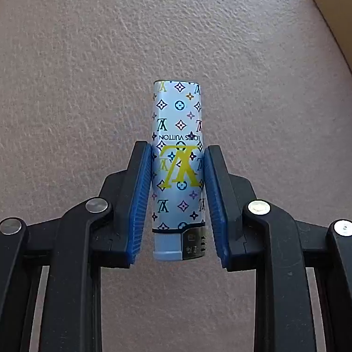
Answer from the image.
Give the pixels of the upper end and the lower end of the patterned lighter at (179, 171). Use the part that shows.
(177, 80) and (180, 260)
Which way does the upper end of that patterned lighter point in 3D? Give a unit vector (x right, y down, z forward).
[-0.02, -1.00, 0.08]
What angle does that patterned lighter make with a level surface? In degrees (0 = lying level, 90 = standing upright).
2 degrees
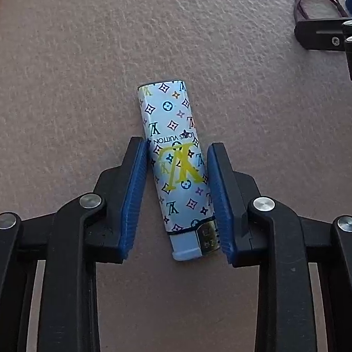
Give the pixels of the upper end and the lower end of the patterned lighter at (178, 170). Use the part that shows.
(160, 81) and (196, 258)
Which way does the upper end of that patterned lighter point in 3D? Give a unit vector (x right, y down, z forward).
[-0.20, -0.98, 0.01]
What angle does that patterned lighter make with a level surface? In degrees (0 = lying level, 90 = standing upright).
0 degrees
